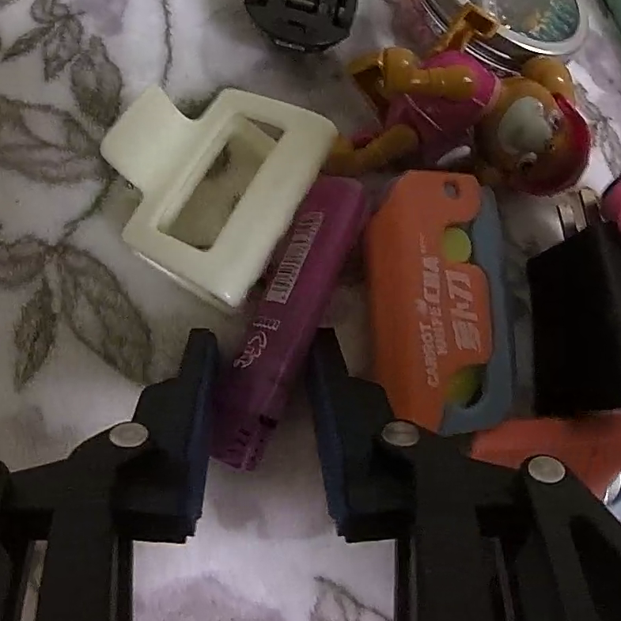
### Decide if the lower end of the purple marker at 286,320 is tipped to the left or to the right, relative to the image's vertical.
Left

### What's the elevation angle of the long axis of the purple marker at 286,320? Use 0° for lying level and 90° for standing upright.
0 deg

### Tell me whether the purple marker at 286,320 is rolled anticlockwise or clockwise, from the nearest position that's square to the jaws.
Clockwise

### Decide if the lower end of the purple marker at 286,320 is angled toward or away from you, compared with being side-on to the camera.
Toward

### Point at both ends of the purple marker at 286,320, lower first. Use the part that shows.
227,464 and 341,175

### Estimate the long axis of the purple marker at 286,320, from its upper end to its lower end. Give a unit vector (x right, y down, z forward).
(-0.35, 0.92, -0.17)

